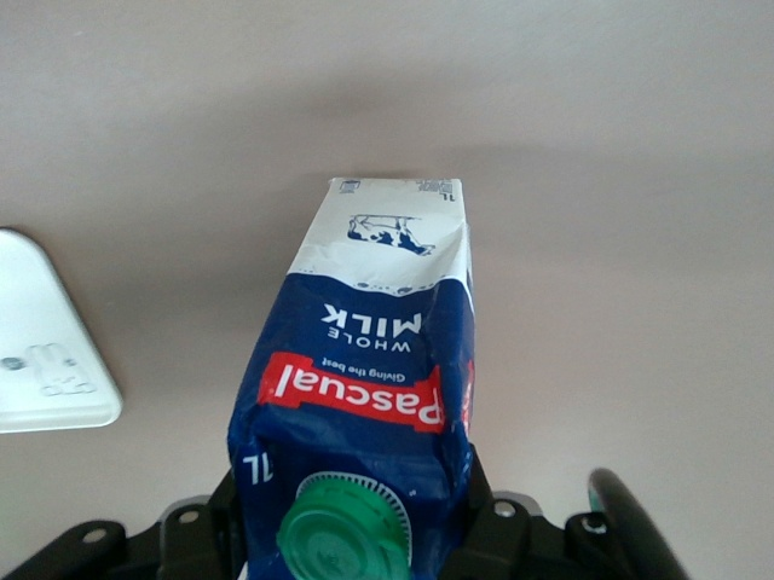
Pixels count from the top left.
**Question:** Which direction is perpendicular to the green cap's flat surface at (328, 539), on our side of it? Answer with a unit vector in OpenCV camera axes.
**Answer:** x=-0.23, y=0.35, z=-0.91

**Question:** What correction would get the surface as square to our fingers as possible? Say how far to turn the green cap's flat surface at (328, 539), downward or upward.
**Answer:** turn it upward by 14°

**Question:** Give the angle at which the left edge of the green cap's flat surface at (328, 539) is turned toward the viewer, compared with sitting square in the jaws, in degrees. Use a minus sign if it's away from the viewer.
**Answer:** -13

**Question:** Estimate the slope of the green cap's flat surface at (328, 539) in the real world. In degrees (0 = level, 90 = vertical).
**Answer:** 10°

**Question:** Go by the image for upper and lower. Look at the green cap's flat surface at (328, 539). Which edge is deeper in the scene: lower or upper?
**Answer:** the lower edge

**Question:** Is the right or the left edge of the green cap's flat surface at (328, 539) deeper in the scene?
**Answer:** the left edge

